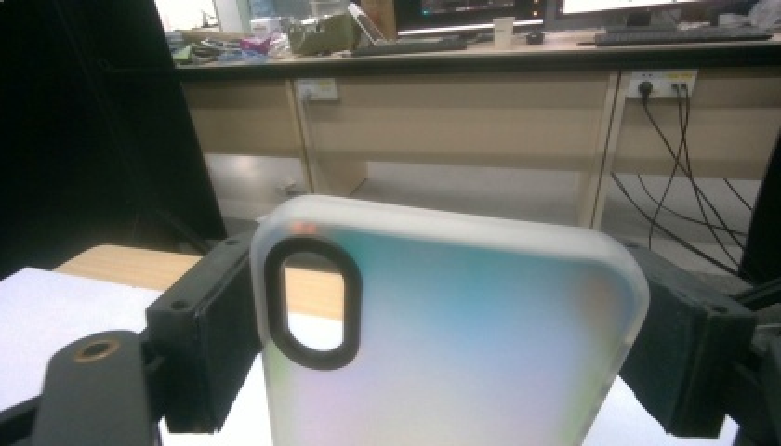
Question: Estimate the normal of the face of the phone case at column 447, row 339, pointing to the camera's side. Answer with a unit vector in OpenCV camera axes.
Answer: x=-0.11, y=0.40, z=-0.91

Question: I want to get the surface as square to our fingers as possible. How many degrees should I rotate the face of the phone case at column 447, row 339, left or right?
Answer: Turn it 7° right

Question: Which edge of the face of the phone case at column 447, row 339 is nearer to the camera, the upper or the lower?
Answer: The upper edge

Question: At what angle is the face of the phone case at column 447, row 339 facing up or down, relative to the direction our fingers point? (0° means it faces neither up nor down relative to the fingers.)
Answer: 6° down

